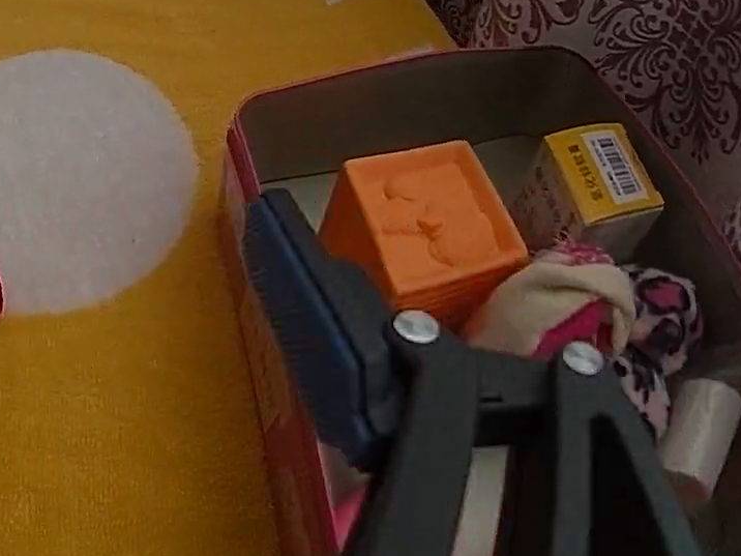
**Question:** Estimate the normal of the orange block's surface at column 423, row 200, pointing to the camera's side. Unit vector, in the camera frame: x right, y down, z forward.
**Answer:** (0.31, -0.53, -0.79)

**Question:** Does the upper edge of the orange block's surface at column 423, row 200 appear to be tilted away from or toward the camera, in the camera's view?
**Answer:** away from the camera

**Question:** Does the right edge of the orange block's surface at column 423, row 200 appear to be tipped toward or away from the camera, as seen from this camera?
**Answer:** away from the camera

